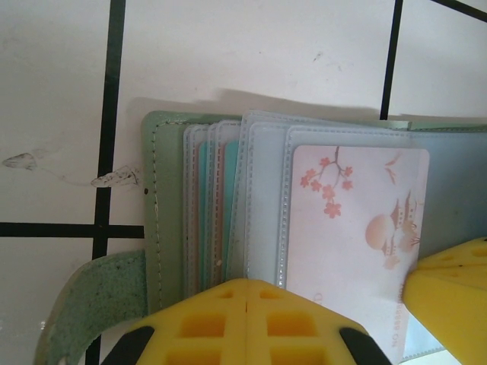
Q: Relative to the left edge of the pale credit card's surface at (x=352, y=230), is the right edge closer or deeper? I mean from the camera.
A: deeper
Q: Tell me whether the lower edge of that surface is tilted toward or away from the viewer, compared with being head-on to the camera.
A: away from the viewer
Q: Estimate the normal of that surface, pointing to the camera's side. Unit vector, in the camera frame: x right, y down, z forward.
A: x=0.33, y=0.10, z=-0.94
